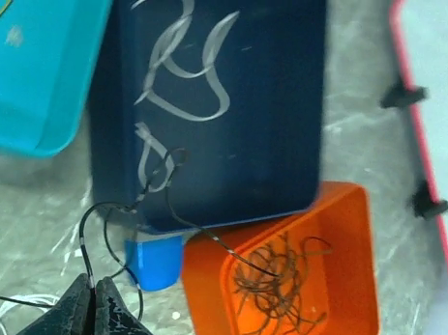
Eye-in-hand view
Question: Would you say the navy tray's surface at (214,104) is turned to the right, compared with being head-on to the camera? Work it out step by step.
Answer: Normal (right, down, forward): x=0.70, y=0.02, z=-0.71
Result: Yes

